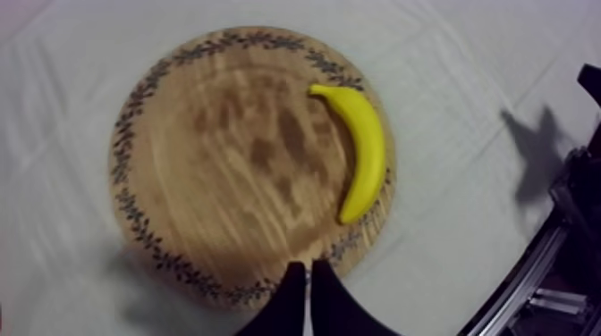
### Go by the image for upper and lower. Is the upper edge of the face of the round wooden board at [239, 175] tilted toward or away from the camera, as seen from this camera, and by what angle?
Away by 10°

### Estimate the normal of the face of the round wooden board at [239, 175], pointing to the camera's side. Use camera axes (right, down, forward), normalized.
(0.08, -0.19, -0.98)

